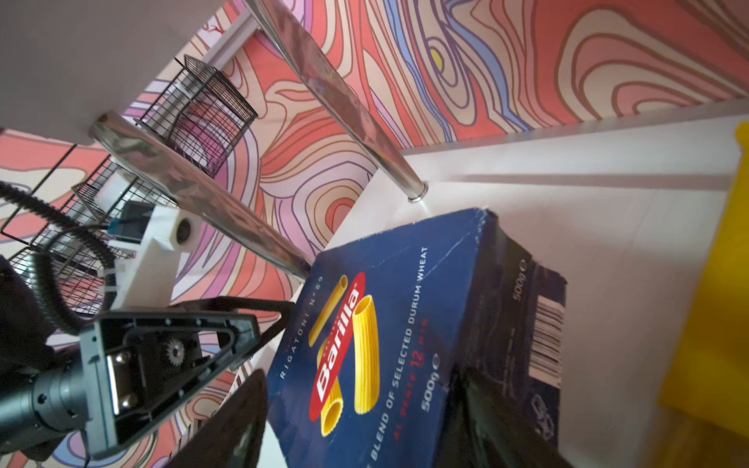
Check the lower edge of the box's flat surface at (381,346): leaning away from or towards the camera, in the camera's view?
towards the camera
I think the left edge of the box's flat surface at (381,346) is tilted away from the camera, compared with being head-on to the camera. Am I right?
yep
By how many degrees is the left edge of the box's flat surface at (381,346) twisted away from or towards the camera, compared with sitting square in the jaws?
52° away from the camera
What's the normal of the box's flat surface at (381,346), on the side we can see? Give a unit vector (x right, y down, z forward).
x=-0.76, y=-0.49, z=-0.43
